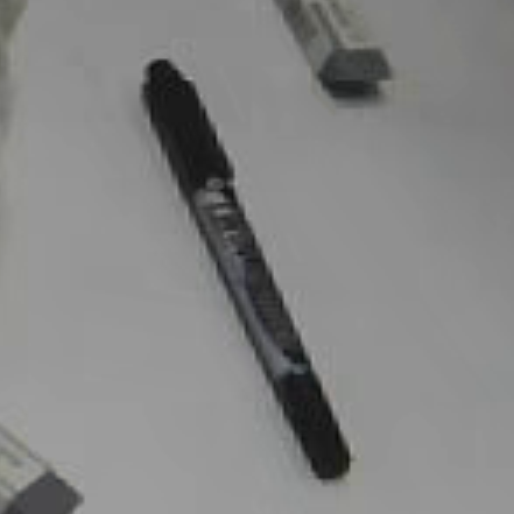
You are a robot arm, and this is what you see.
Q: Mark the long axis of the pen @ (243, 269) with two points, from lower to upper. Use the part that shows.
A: (337, 477) and (152, 64)
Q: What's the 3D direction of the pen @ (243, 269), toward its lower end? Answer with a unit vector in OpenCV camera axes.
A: (0.33, 0.76, -0.56)
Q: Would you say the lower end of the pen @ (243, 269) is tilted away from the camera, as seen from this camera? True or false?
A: false
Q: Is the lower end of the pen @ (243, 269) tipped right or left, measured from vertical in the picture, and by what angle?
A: right by 24°
